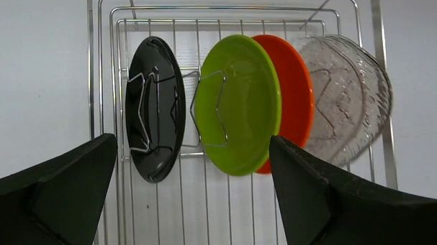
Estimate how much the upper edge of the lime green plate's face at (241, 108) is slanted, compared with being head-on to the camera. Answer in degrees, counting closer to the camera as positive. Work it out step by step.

Normal (right, down, forward): (-0.83, 0.06, -0.56)
Result: 3

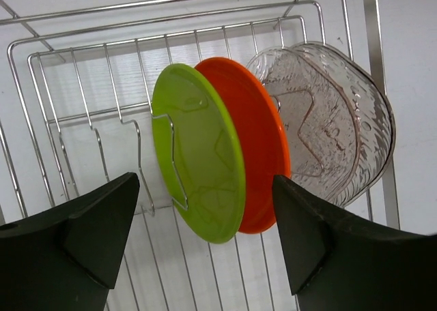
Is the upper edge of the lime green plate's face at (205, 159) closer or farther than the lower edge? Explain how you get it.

Normal (right, down, forward): (-0.82, 0.22, -0.53)
Result: closer

